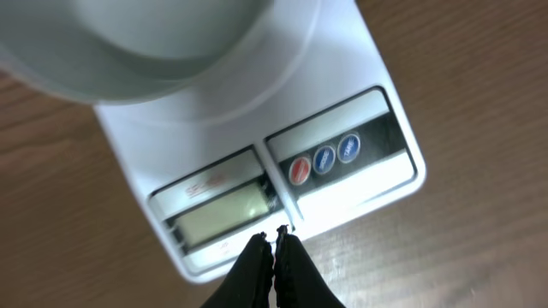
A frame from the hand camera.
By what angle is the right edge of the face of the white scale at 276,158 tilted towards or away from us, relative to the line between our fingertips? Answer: 2 deg towards us
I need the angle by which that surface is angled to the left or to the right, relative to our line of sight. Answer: 2 deg to the left
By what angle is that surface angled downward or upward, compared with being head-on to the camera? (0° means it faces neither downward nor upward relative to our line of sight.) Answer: 8 deg downward
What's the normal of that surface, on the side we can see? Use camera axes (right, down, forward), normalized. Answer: x=-0.04, y=0.13, z=-0.99
